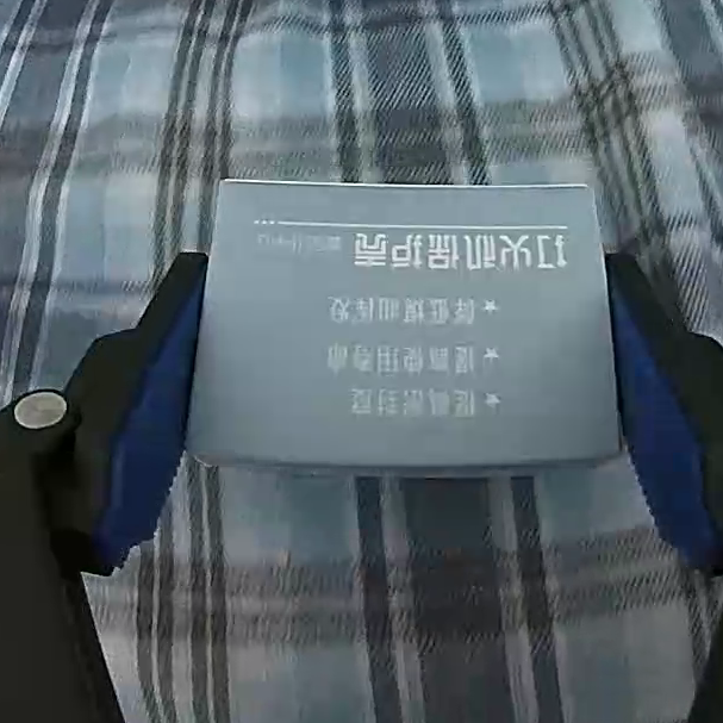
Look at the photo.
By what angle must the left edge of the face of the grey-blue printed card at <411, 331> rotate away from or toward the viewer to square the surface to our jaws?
0 degrees
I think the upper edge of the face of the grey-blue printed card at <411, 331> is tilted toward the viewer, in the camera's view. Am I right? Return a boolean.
false
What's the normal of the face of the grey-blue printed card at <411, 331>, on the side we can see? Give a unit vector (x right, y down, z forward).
[-0.04, -0.23, -0.97]
